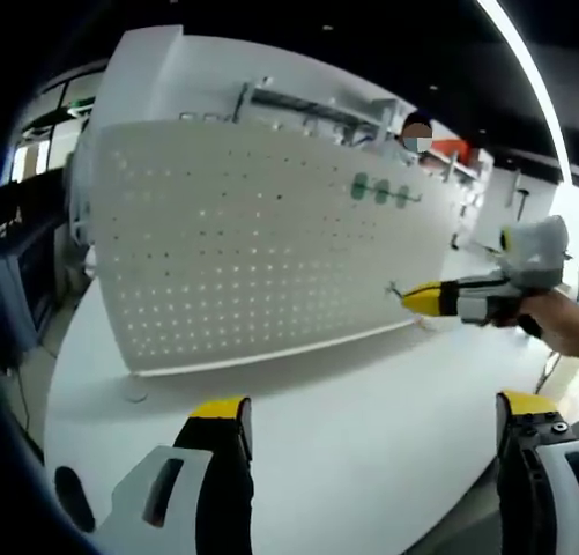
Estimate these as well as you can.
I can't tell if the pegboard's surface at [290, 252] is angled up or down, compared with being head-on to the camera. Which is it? Down.
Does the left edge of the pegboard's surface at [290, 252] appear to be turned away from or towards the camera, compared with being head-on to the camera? Towards.
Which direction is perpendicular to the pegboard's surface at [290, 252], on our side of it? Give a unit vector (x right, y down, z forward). [0.35, 0.42, -0.84]
